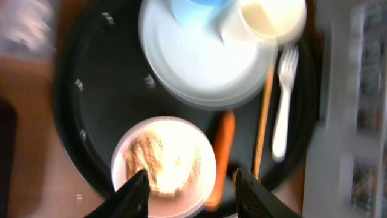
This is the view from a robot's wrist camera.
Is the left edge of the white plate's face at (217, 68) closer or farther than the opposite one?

Closer.

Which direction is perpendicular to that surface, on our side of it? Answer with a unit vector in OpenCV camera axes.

x=0.18, y=0.01, z=-0.98

